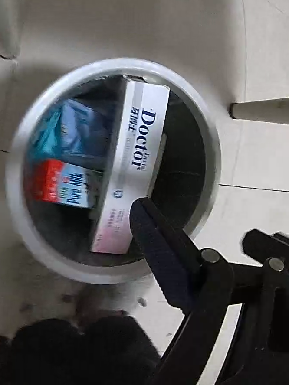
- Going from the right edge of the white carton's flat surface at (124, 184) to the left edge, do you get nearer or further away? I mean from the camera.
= Nearer.
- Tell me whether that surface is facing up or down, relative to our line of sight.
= Down.
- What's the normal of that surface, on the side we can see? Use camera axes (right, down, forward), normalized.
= x=0.27, y=0.49, z=-0.83
